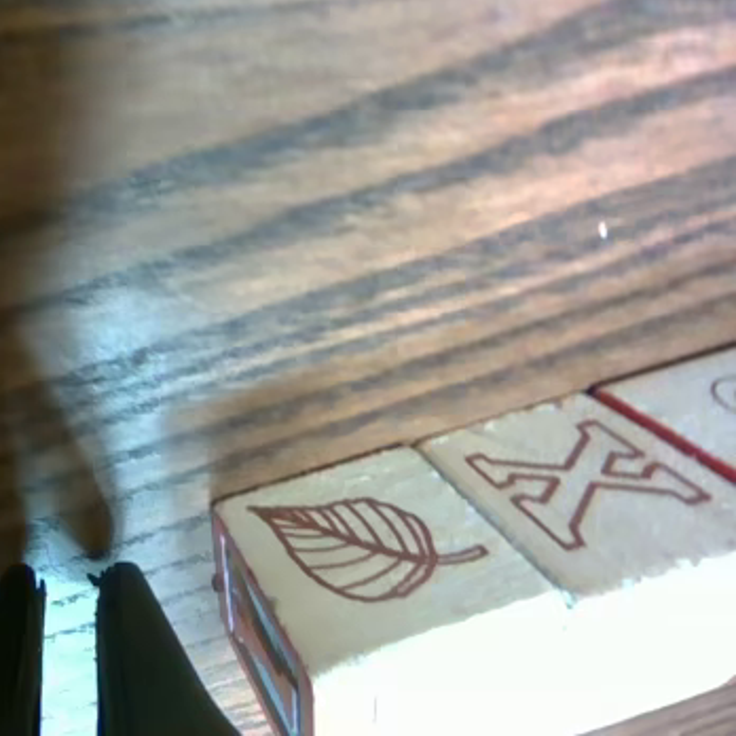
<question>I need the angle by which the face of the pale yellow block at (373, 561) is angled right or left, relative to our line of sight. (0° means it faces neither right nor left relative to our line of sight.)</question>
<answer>right by 5°</answer>
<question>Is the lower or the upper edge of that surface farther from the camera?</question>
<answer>upper</answer>
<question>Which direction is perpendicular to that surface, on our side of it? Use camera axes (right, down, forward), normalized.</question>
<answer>x=0.02, y=-0.84, z=-0.55</answer>
